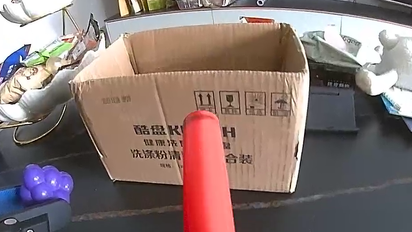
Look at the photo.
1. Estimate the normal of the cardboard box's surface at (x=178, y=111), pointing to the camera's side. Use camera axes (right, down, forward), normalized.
[-0.20, 0.59, -0.78]
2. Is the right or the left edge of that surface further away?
Left.
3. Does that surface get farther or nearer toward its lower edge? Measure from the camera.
Farther.
